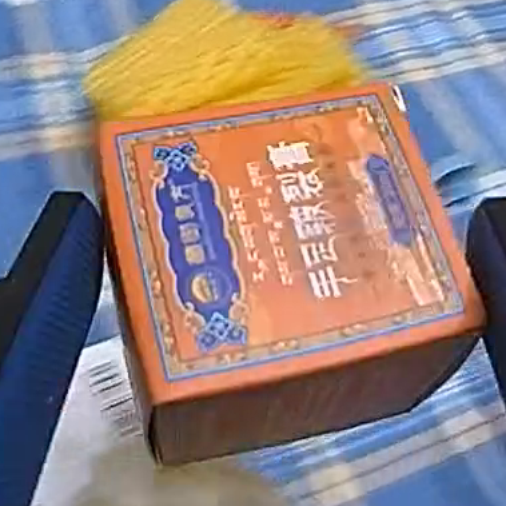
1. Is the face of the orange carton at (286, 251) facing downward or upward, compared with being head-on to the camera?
Up.
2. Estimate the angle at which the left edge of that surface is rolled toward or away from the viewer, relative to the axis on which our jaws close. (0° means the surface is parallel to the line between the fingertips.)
5° toward.
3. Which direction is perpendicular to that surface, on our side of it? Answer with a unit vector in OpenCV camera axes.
x=0.06, y=-0.35, z=-0.93
